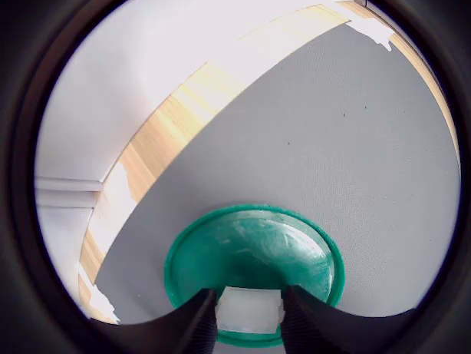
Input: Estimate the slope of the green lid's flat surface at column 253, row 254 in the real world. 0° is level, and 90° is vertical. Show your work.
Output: Normal (right, down, forward): [-0.18, -0.05, -0.98]
Up: [-0.18, -0.10, -0.98]
Result: 3°
